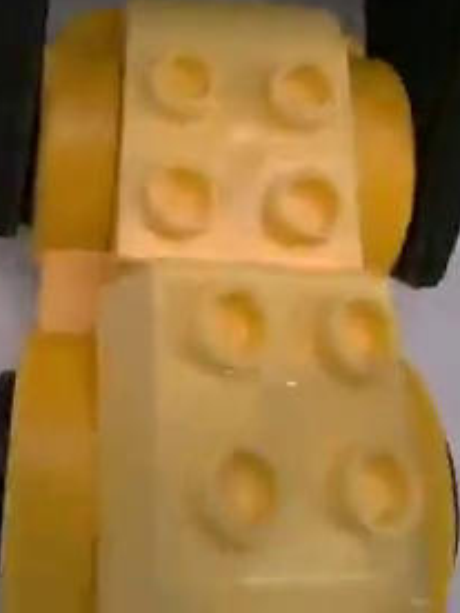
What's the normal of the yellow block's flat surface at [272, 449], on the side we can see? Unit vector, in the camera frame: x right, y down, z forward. x=0.20, y=-0.22, z=-0.95
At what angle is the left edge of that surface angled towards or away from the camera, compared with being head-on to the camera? 14° towards
